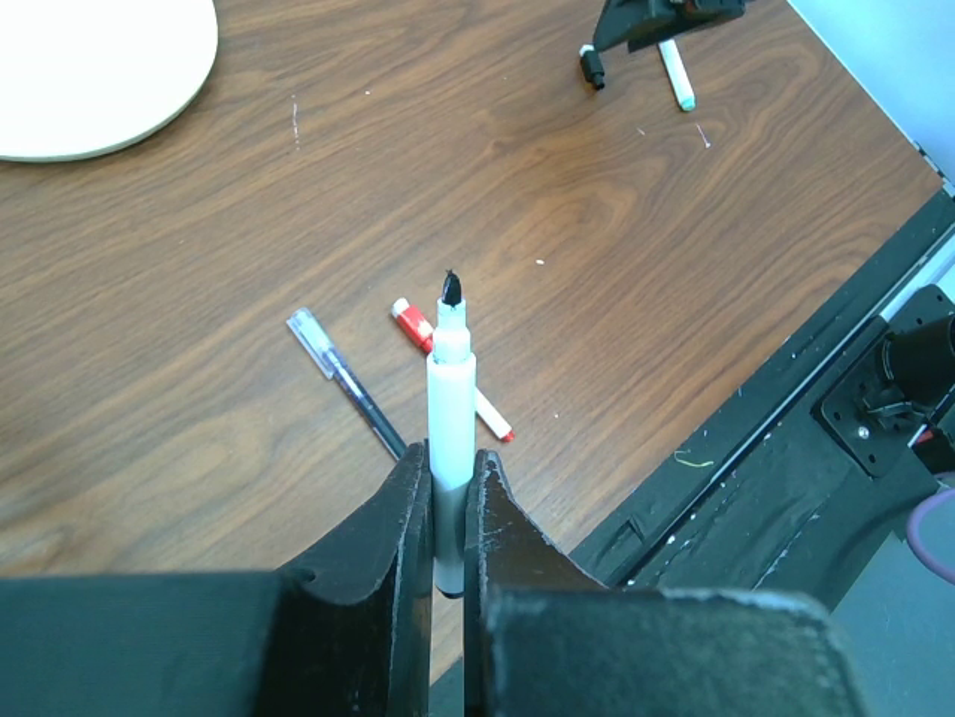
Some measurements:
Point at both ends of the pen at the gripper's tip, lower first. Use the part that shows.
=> (447,596) and (455,272)
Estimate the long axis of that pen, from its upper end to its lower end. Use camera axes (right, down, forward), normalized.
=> x=-0.04, y=0.89, z=0.45
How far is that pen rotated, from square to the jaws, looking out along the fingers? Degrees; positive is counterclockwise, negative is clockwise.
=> -2
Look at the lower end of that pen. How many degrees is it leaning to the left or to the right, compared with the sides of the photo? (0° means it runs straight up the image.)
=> 1 deg to the left.
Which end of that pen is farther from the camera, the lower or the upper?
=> The lower end.
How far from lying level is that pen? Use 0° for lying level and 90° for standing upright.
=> 44 deg.
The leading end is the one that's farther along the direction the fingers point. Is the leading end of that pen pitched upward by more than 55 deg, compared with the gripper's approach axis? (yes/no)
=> Yes.
